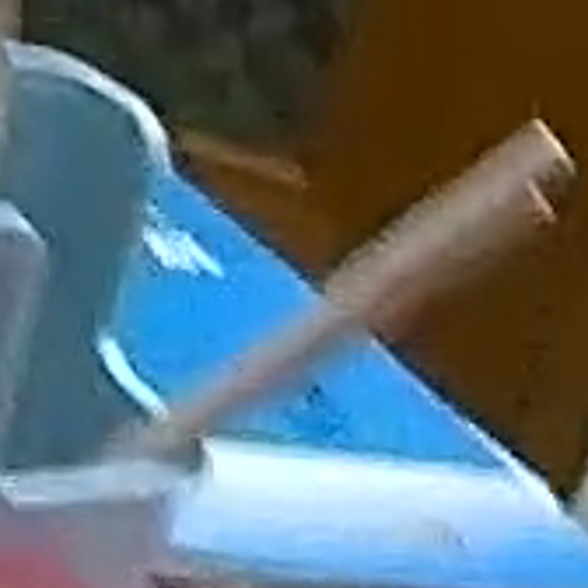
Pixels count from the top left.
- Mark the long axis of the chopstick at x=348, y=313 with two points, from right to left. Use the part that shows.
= x=572, y=157 and x=120, y=469
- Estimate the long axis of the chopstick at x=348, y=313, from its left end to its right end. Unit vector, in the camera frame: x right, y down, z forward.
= x=0.82, y=-0.57, z=-0.10
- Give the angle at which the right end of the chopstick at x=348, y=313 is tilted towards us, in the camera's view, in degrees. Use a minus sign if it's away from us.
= 5
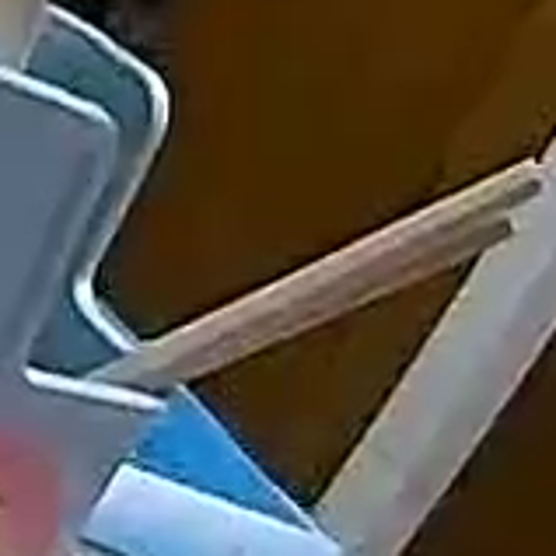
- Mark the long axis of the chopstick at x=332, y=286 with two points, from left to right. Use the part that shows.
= x=110, y=391 and x=552, y=181
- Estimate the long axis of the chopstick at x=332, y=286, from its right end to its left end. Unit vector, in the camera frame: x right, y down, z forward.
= x=-0.90, y=0.43, z=-0.05
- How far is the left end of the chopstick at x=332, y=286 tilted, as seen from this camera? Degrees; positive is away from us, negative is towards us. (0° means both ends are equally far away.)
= -4
